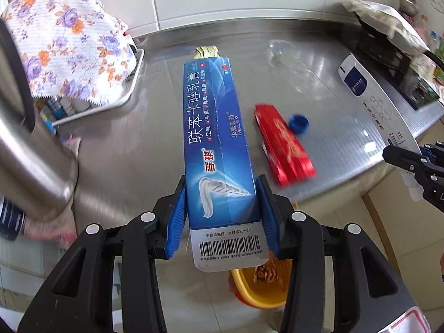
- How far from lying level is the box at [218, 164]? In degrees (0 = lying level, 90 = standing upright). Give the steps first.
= Ends: lower [230, 269]; upper [208, 58]
Axis, upper to lower (right, down, forward): [0.10, 0.93, -0.35]
Up: [-0.05, -0.50, -0.86]
Result: 10°
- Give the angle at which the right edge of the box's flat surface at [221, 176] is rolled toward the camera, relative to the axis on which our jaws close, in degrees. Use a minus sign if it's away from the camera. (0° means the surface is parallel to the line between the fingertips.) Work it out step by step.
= Normal (right, down, forward): [-0.01, -0.34, -0.94]
Line between the fingertips: [1.00, 0.00, 0.00]
Result: 1
